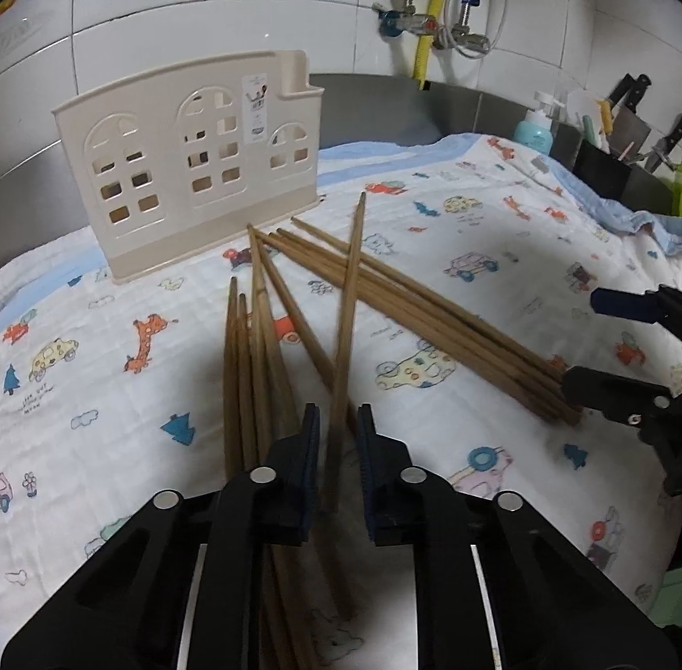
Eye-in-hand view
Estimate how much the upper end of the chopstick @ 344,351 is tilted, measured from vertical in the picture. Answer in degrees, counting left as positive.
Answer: -6
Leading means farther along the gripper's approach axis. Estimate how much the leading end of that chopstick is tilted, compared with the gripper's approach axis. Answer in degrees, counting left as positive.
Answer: -7
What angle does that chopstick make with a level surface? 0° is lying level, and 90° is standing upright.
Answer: 2°.
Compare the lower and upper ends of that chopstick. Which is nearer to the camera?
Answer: The lower end.
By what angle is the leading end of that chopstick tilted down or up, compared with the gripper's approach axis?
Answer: 37° up.
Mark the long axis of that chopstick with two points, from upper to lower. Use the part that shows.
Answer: 360,191 and 326,511
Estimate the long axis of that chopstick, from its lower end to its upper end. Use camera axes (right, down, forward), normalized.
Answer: (0.09, -0.79, 0.61)
